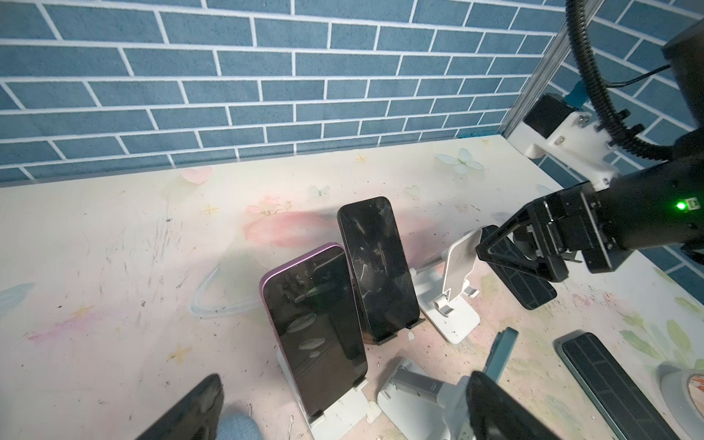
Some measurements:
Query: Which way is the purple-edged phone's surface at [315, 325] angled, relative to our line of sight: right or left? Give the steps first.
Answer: Normal (right, down, forward): x=0.57, y=0.20, z=-0.80
Result: Right.
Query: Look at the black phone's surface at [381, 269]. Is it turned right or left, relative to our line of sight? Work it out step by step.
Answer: Normal (right, down, forward): x=0.36, y=-0.18, z=-0.92
Result: Right.
